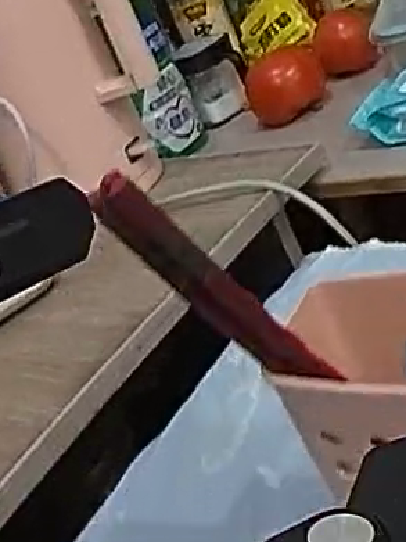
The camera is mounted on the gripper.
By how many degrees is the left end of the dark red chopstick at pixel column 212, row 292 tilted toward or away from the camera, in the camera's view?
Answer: 21° toward
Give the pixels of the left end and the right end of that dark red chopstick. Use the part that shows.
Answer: column 99, row 183 and column 330, row 395
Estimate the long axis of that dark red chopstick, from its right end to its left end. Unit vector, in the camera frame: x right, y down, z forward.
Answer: x=-0.70, y=-0.64, z=-0.32
